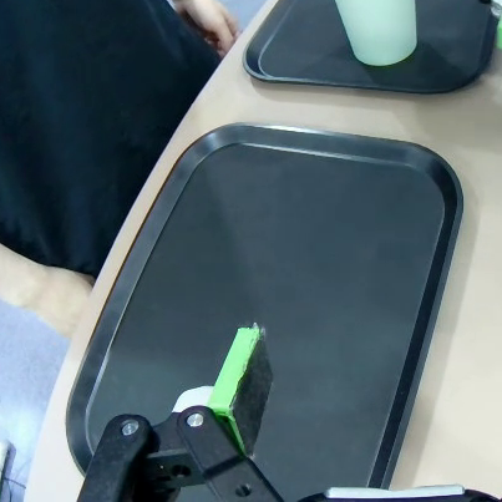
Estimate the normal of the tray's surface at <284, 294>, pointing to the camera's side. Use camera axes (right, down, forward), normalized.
x=-0.40, y=-0.43, z=-0.81
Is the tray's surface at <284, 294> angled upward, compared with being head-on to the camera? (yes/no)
yes
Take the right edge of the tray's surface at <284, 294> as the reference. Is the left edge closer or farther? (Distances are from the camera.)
farther
